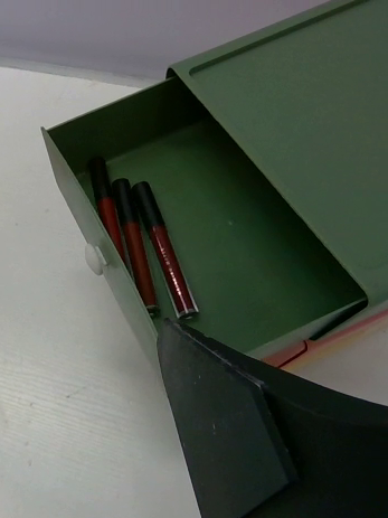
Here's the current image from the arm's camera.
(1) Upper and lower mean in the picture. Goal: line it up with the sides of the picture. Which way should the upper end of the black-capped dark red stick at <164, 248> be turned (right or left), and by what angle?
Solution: Turn it 20 degrees right
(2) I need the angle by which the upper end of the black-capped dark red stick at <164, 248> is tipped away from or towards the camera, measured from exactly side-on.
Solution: 26 degrees away
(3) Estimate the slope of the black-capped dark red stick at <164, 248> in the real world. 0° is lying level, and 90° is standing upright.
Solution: 1 degree
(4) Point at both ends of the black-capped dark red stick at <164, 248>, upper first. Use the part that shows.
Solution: <139, 182> and <189, 316>
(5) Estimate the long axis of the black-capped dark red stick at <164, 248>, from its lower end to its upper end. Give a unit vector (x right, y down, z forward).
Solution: x=-0.33, y=-0.86, z=0.38
